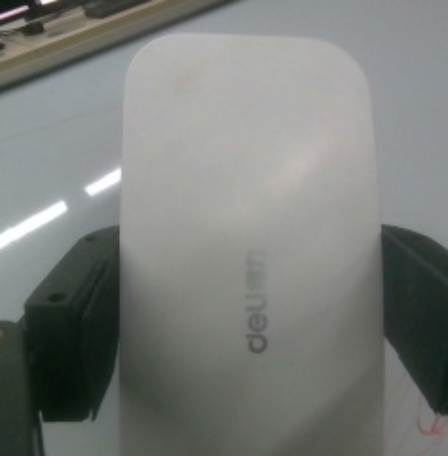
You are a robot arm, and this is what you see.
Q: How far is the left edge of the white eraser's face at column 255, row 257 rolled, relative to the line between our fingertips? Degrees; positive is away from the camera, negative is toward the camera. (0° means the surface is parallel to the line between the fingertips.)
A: -2
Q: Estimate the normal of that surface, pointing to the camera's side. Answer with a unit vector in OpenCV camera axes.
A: (0.07, -0.17, -0.98)
